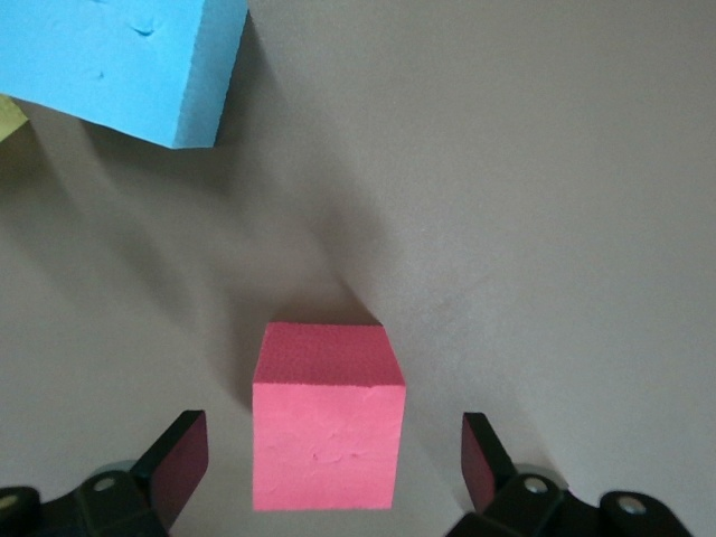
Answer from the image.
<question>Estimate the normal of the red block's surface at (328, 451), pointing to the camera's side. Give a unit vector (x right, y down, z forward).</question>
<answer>[0.09, 0.27, -0.96]</answer>
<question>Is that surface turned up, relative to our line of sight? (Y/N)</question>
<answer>N</answer>
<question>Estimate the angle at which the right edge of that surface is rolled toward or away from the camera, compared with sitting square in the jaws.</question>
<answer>Away by 6°.</answer>
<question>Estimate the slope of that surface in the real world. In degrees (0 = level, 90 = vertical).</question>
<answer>1°.</answer>
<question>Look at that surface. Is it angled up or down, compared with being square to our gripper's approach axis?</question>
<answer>Down.</answer>
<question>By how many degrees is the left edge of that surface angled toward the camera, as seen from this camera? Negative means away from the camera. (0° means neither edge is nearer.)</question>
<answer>3</answer>
